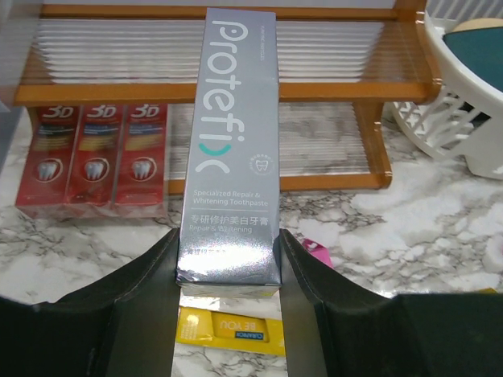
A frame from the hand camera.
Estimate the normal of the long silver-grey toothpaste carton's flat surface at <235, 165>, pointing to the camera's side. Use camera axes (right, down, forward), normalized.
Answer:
[0.06, -0.46, -0.89]
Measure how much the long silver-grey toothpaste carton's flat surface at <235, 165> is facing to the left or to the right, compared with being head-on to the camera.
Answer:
1° right
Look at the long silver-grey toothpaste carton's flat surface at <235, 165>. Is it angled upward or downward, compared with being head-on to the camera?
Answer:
Up
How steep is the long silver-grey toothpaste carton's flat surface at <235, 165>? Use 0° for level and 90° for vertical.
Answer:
1°
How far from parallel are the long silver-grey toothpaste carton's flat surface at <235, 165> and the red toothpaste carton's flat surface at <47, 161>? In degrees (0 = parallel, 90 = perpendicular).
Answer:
1°
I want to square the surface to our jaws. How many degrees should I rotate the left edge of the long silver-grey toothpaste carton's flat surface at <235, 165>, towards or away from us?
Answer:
Turn it 3° away from us
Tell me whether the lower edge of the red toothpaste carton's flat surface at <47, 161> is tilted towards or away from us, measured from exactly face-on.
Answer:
Towards
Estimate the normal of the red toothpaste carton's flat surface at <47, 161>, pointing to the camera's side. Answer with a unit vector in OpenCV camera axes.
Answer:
[0.07, -0.47, -0.88]
